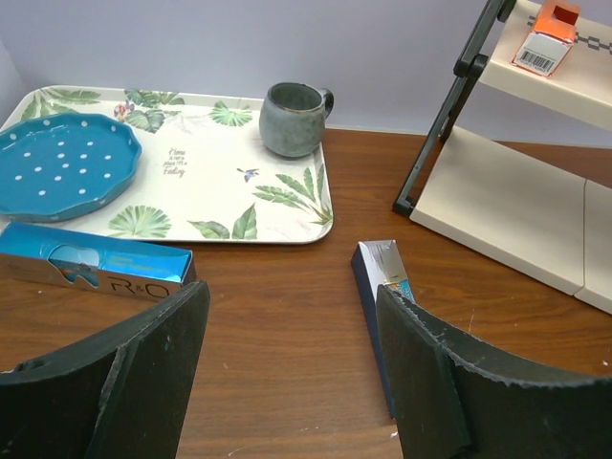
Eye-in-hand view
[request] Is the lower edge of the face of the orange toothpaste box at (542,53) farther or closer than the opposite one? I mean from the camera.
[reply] Farther.
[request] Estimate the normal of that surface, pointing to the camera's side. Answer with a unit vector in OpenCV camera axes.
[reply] [-0.53, 0.60, -0.60]
